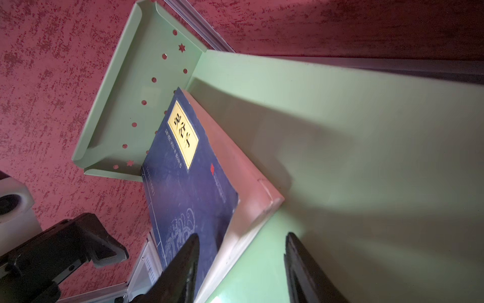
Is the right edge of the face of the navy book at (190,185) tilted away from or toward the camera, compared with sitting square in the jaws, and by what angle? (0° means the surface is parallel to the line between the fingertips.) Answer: toward by 45 deg
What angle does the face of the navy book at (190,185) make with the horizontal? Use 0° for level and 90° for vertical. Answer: 5 deg
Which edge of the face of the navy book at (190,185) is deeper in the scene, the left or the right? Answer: left
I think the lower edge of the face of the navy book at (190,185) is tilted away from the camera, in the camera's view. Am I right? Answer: nope
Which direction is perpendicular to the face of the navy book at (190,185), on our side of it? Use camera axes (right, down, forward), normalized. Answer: (-0.70, -0.19, -0.69)
